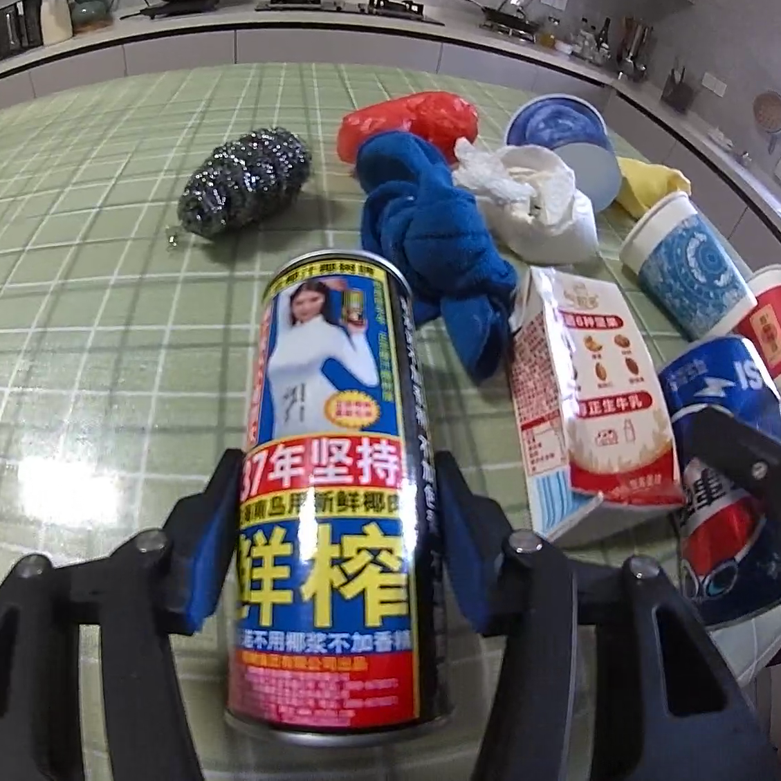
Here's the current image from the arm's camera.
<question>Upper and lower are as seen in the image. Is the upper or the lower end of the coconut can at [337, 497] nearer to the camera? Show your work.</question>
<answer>Ends: lower [343, 738]; upper [331, 250]
Axis, upper to lower (right, down, forward): [0.09, 0.88, -0.46]
Result: the lower end</answer>
